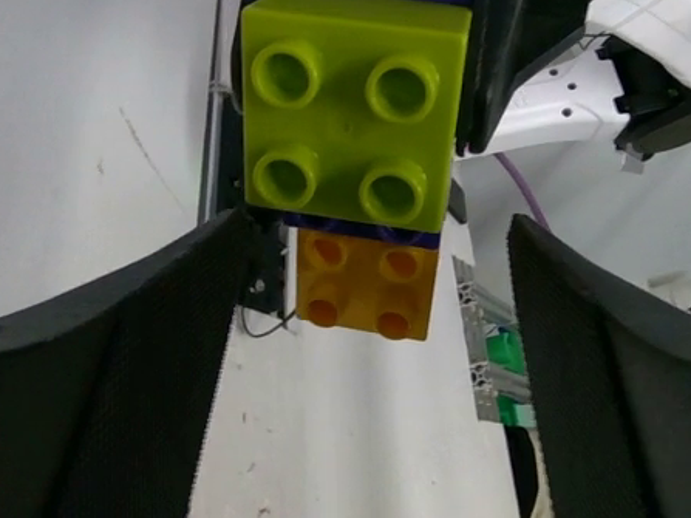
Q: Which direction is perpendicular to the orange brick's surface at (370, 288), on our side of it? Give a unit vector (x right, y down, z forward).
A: x=-0.17, y=0.63, z=-0.75
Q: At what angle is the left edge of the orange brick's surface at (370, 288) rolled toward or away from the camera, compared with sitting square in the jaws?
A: away by 5 deg
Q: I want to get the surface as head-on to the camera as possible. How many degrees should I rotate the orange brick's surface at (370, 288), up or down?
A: turn it up by 42 deg
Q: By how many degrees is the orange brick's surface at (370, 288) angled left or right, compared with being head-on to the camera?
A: left by 11 deg
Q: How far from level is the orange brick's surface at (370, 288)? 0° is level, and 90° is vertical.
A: 86 deg
